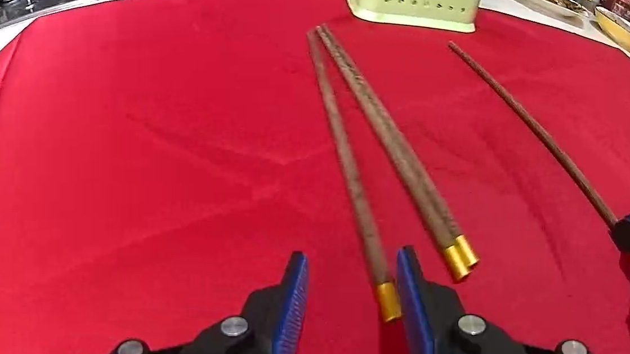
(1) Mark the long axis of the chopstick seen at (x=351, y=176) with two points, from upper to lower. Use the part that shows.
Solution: (x=308, y=32) and (x=394, y=320)
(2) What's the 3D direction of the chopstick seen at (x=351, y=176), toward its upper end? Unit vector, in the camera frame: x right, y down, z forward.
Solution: [-0.15, -0.74, 0.66]
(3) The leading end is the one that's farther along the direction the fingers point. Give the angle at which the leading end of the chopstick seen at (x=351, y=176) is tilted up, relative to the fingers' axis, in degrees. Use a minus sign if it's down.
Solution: 34
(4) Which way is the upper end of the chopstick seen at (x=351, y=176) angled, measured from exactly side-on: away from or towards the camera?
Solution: Away
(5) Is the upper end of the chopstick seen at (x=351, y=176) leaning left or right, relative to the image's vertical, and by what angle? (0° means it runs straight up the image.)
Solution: 17° left
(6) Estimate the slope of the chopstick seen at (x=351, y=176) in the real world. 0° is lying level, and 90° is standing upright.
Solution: 1°
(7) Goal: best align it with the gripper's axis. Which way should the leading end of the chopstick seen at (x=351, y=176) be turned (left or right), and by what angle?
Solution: Turn it 15° right
